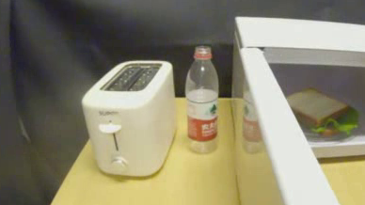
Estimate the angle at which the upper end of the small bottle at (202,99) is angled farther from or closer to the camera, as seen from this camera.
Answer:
Closer by 15 deg.
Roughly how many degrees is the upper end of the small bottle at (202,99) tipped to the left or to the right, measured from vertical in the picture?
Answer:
0 deg.
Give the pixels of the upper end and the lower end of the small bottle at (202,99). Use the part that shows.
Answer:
(203,45) and (203,152)
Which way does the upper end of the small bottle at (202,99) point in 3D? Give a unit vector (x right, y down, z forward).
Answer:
x=-0.02, y=-0.97, z=-0.25
